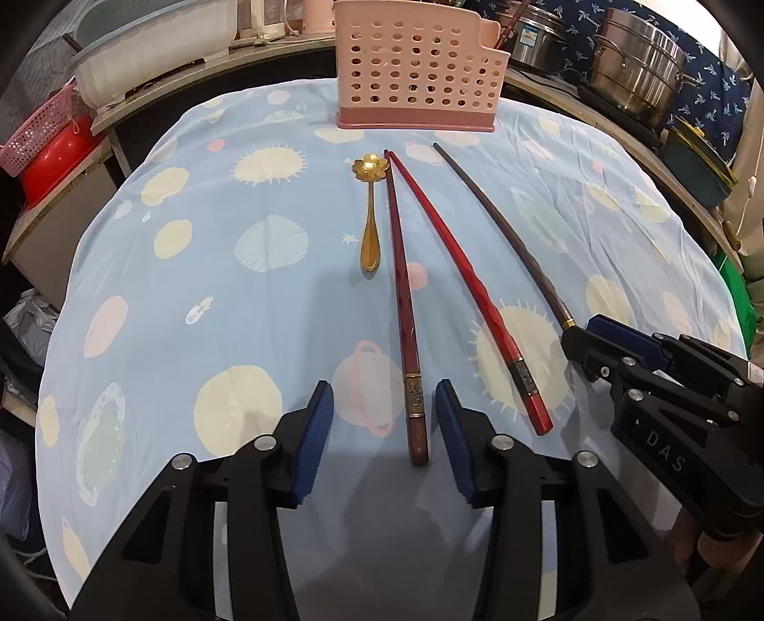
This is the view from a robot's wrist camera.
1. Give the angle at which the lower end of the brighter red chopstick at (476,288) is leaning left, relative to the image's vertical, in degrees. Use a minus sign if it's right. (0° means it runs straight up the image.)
-29
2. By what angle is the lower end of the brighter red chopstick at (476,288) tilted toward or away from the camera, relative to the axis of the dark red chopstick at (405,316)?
8° away from the camera
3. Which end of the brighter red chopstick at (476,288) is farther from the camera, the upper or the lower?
The upper end
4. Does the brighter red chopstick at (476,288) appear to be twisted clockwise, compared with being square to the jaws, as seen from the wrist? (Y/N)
N
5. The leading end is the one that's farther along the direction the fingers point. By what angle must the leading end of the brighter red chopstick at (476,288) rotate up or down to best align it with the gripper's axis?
Turn it 44° down
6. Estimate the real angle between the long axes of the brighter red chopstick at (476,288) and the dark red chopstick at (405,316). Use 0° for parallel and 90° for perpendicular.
14°
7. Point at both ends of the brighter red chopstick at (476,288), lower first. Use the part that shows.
(546,433) and (389,151)
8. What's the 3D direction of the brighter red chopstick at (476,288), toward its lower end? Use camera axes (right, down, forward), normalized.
(0.29, 0.82, -0.49)
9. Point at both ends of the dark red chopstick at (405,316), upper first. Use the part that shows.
(388,167) and (419,466)
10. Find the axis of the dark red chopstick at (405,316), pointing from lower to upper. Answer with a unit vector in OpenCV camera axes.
(-0.05, -0.84, 0.54)
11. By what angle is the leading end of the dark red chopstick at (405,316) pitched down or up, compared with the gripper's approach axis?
42° up
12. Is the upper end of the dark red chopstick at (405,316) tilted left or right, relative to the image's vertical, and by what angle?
6° left
